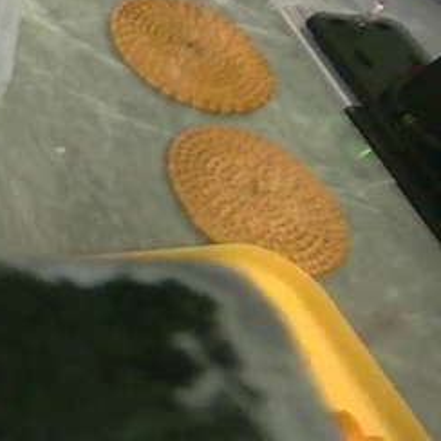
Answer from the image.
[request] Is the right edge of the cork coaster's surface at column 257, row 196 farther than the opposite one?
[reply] yes
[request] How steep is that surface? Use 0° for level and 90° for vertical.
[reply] 1°
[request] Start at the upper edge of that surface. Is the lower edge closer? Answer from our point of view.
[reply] yes
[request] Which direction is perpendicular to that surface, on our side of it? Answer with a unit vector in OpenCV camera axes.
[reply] (0.52, -0.52, -0.67)
